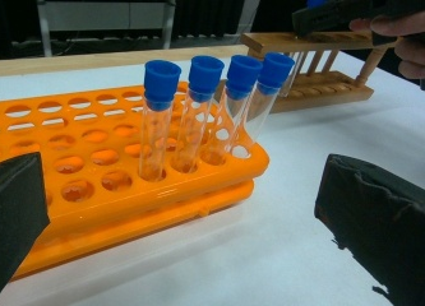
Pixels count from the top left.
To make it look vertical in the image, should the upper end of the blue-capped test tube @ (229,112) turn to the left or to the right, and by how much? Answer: Turn it left by 19°
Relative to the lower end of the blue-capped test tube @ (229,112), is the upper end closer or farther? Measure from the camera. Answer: Closer
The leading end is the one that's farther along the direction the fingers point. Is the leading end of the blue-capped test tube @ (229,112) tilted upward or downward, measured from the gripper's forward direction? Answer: Down
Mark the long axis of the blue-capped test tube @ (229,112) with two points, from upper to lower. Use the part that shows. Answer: (248,56) and (212,164)
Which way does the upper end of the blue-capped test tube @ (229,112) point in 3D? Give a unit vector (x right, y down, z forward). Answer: (0.22, -0.69, -0.69)
